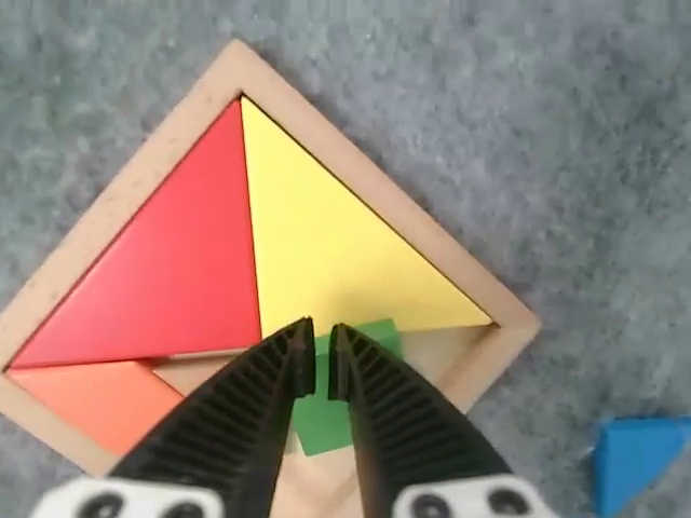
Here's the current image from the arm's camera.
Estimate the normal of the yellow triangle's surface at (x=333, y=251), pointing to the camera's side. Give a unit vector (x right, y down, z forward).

(0.10, 0.15, -0.98)

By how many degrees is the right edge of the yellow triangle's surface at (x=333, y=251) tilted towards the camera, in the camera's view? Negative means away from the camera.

-4

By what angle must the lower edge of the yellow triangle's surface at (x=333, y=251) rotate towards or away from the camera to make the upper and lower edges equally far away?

Turn it 8° towards the camera.

